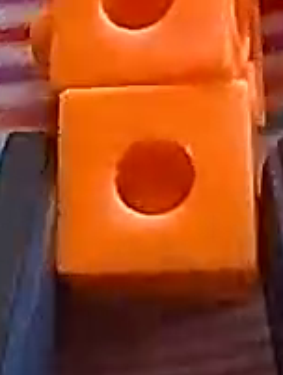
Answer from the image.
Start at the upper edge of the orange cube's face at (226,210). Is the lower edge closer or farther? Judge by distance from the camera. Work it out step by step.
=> Normal (right, down, forward): x=-0.02, y=-0.19, z=-0.98
Result: closer
